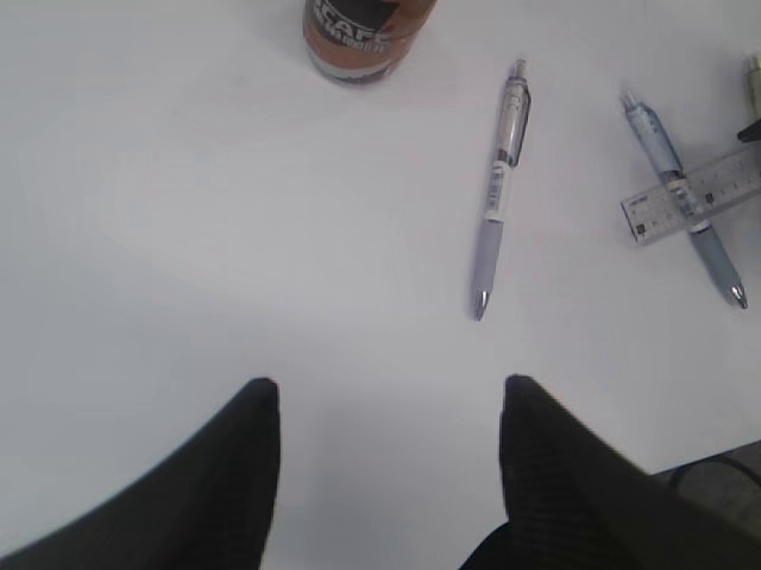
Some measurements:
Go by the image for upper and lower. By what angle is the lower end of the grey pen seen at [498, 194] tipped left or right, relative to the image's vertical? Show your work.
Ends: lower [475, 319]; upper [524, 60]
Result: left by 11°
